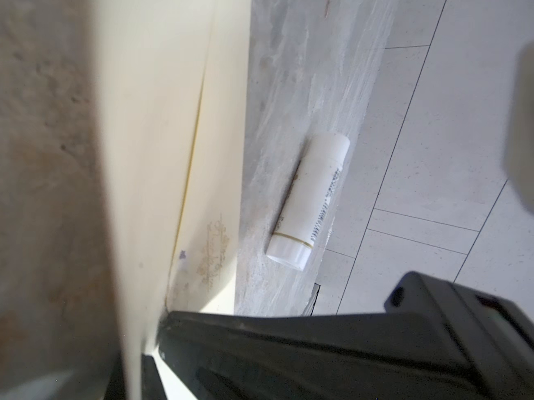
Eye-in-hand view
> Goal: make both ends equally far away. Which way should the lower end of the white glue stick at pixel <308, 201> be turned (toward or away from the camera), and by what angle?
turn it 19° away from the camera
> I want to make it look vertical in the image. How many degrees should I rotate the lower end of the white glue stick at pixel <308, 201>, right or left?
turn it 20° right
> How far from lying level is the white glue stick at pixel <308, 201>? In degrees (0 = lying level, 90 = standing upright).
0°
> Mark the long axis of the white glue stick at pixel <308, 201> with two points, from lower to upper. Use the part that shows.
<285, 265> and <334, 132>
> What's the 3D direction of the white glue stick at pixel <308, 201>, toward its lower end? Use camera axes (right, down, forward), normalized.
x=-0.33, y=0.90, z=-0.28
